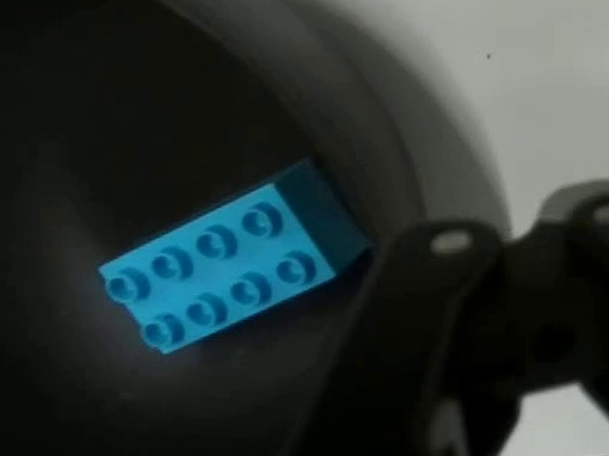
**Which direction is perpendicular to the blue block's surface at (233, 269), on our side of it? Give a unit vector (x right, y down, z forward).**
(-0.55, 0.36, -0.75)

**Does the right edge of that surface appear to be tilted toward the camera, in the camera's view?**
yep

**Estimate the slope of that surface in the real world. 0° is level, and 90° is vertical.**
3°

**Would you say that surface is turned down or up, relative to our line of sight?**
down

